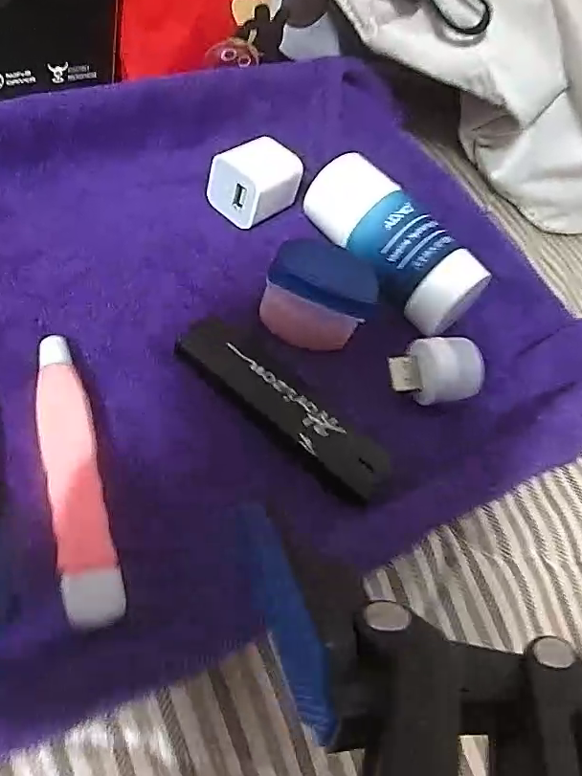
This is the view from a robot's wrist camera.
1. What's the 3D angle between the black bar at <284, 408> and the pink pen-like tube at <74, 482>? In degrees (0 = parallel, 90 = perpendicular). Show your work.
Ends: right <380, 490>; left <188, 327>
Axis, left to right (right, down, forward): [0.76, 0.63, -0.13]
Other ends: upper <52, 335>; lower <99, 628>
Other axis, lower to upper: [-0.31, -0.86, 0.41]
Result: 34 deg
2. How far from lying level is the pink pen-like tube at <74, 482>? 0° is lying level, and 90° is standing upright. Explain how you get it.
Ends: upper <52, 335>; lower <99, 628>
Axis, lower to upper (right, down, forward): [-0.31, -0.86, 0.41]
Up: [0.29, -0.48, -0.83]
Result: 1 deg
